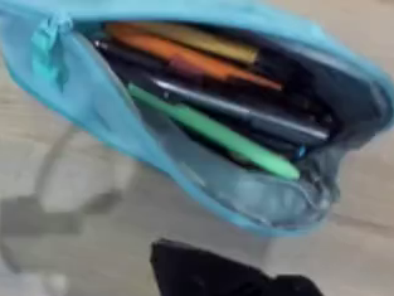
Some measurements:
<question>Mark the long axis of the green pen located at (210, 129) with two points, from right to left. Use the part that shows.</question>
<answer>(299, 177) and (127, 86)</answer>
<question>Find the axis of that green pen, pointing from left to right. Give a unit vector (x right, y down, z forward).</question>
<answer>(0.86, 0.49, 0.17)</answer>
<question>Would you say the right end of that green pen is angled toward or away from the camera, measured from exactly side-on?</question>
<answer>away</answer>
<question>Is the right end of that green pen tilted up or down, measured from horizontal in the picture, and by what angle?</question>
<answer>28 deg down</answer>
